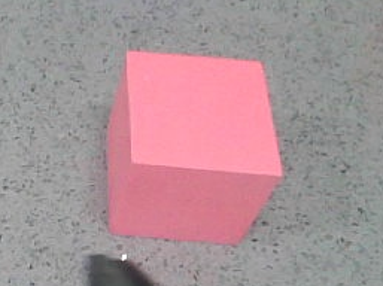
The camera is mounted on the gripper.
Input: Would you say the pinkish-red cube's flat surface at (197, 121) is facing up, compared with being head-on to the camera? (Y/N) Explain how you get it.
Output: Normal (right, down, forward): x=0.23, y=-0.57, z=-0.79
Result: Y
